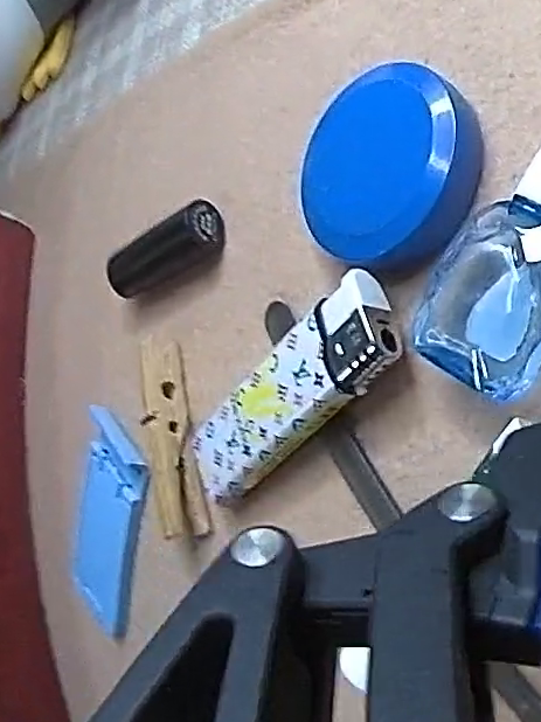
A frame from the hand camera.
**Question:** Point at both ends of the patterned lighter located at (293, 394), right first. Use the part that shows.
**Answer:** (395, 302) and (195, 488)

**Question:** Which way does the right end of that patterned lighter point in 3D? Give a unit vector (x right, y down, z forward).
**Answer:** (0.56, -0.51, -0.65)

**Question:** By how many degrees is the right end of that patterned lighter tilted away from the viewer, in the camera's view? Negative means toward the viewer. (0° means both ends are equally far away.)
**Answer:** -43

